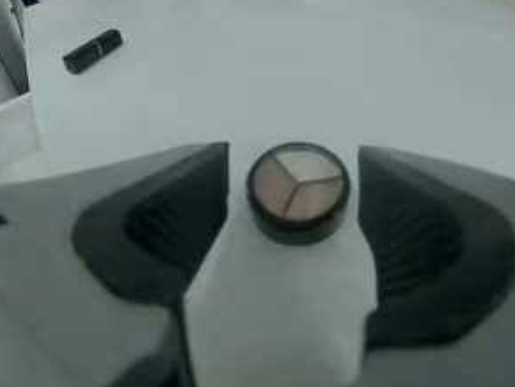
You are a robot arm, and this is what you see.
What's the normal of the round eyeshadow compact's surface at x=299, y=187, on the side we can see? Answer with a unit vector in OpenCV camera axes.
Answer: [-0.13, -0.53, -0.84]
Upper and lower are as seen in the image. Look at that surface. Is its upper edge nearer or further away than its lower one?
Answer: further away
